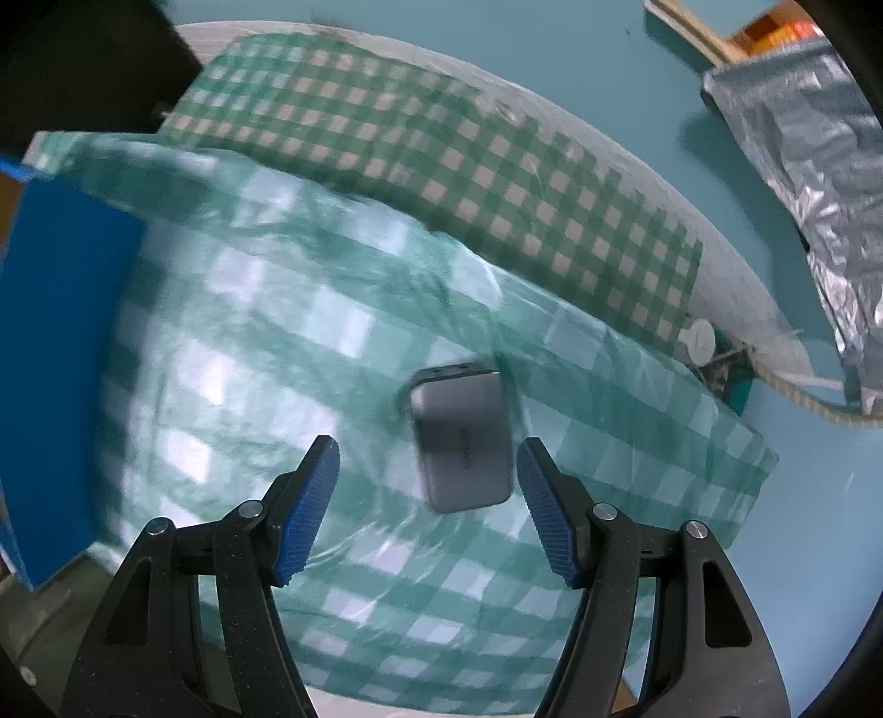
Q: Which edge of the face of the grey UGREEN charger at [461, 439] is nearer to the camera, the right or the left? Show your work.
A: Normal (right, down, forward): x=0.11, y=0.08, z=-0.99
Result: Left
